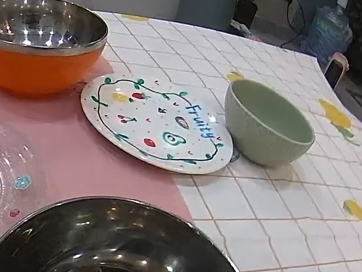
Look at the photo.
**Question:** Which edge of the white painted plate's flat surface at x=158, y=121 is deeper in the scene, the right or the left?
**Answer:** The right edge

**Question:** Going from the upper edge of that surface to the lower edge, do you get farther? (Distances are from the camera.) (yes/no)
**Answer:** No

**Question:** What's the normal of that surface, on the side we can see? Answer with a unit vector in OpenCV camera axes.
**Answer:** (0.36, -0.76, -0.54)

